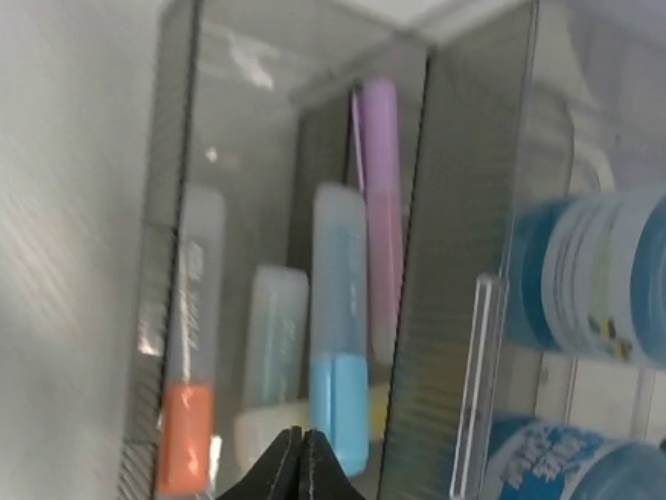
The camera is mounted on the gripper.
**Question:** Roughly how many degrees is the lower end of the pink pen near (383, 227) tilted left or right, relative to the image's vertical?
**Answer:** Right by 2 degrees.

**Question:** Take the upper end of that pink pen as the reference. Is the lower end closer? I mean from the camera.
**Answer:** Yes.

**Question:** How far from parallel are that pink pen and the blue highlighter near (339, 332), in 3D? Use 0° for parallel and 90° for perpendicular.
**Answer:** 10 degrees.

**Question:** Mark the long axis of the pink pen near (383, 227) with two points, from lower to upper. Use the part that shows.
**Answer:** (387, 363) and (379, 76)

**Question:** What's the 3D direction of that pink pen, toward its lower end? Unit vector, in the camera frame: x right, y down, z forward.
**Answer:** (0.02, 0.96, -0.28)

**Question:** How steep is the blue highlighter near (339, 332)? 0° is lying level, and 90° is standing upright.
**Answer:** 21 degrees.

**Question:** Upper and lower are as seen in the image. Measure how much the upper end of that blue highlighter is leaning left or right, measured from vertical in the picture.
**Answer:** Left by 1 degree.

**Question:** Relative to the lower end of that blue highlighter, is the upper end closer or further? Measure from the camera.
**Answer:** Further.

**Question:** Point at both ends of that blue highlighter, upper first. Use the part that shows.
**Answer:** (337, 183) and (340, 476)

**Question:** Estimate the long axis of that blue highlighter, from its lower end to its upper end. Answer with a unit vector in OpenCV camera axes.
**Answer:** (-0.01, -0.89, 0.45)

